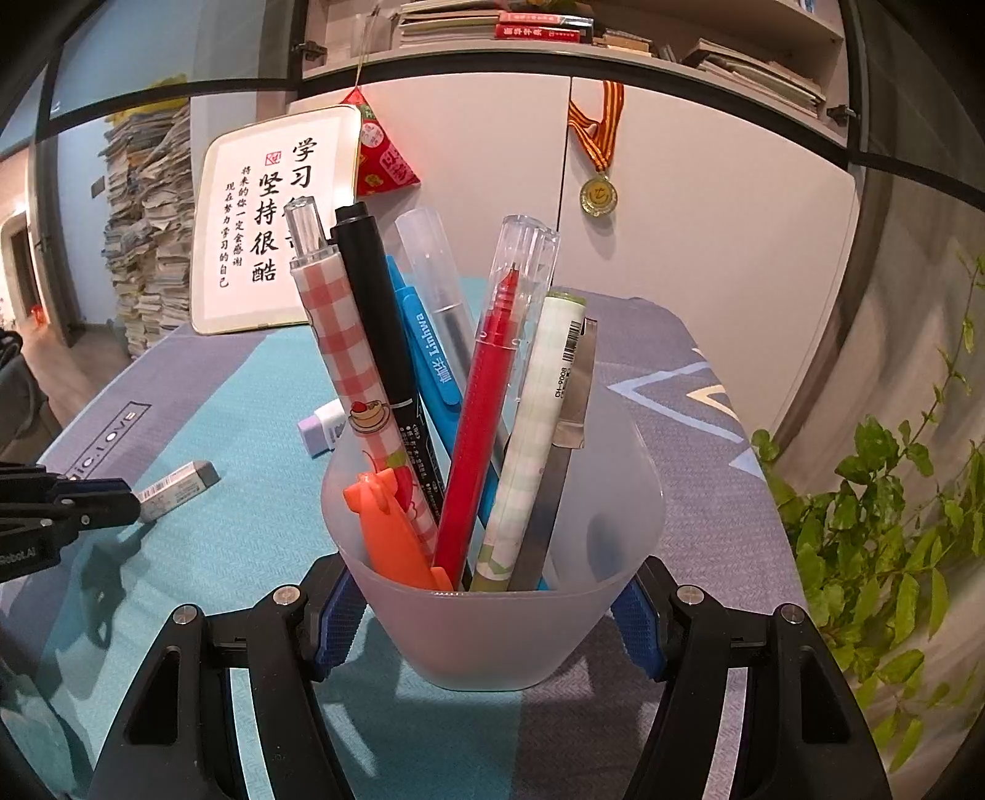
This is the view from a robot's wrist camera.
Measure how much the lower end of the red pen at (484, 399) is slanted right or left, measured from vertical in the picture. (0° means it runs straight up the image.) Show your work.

Ends: lower (444, 583); upper (526, 216)
Result: left by 13 degrees

